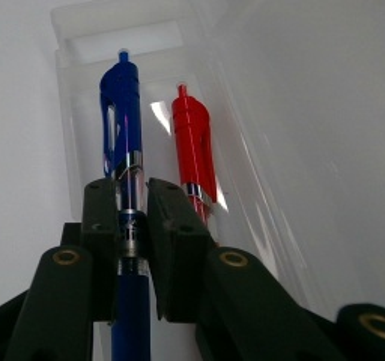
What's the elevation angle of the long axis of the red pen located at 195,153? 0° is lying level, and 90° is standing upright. 3 deg.
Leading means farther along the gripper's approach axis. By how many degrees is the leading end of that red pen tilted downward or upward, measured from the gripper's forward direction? 51 deg up.
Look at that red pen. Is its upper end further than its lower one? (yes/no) Yes.
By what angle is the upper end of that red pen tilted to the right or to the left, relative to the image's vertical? 8 deg left.
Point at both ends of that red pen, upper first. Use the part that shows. 184,82 and 205,223
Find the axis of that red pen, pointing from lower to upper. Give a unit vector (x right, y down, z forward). (-0.12, -0.93, 0.33)
